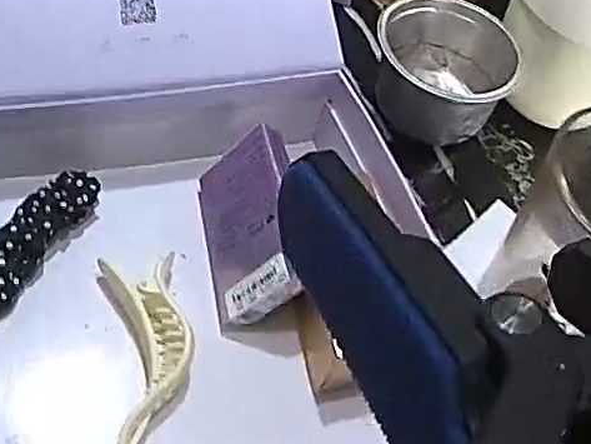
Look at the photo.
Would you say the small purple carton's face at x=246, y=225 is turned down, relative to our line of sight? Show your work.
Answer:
Normal (right, down, forward): x=-0.69, y=-0.24, z=-0.68
Result: No.
